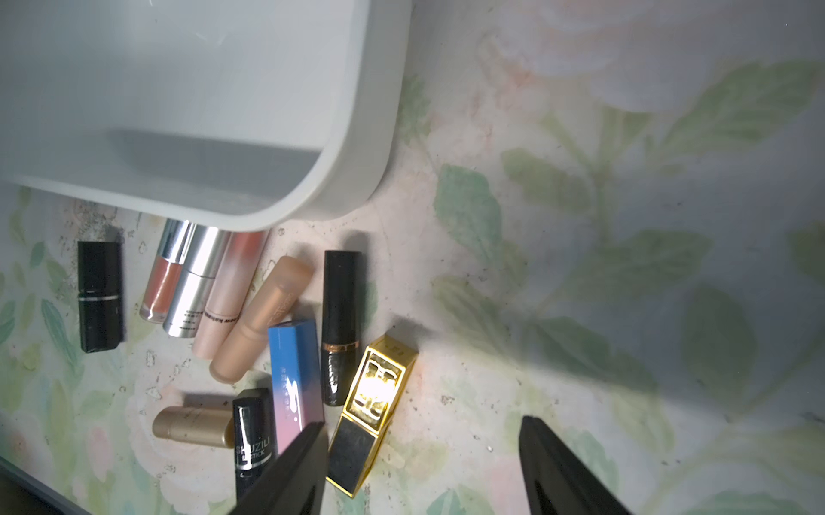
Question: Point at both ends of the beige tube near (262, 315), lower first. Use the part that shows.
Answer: (219, 381) and (299, 259)

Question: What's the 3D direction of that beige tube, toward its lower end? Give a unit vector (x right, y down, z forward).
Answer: x=-0.62, y=0.77, z=0.17

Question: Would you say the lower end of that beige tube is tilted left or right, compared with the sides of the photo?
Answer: left

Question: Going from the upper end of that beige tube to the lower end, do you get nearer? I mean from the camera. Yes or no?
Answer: no

